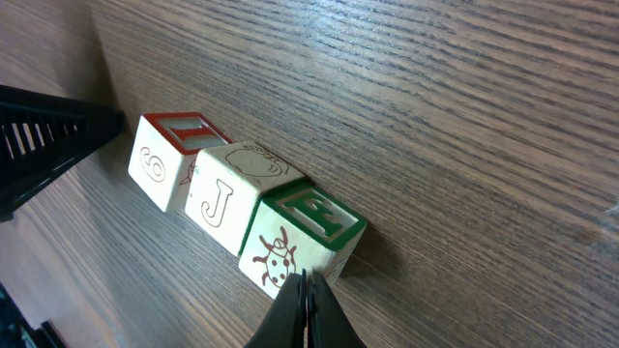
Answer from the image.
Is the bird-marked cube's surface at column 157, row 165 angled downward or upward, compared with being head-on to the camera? Downward.
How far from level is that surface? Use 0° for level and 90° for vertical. 2°.
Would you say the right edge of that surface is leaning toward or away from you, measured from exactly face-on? Toward me.
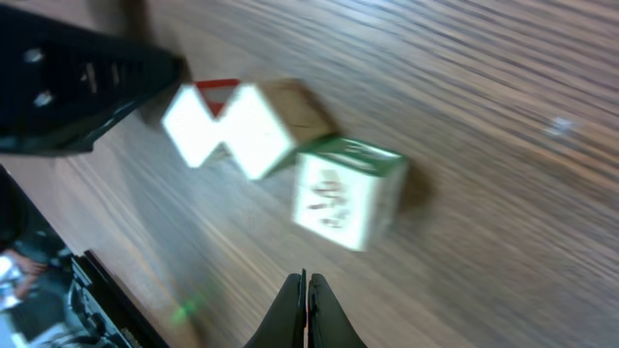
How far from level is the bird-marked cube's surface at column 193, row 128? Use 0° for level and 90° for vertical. 2°.
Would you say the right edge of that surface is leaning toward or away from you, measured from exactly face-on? Toward me.
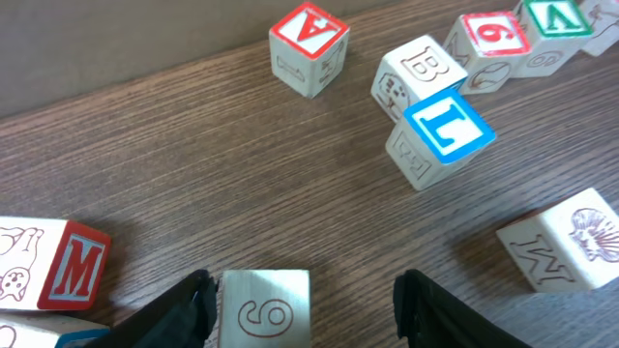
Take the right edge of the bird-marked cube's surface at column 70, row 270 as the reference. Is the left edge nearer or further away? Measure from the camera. Nearer.
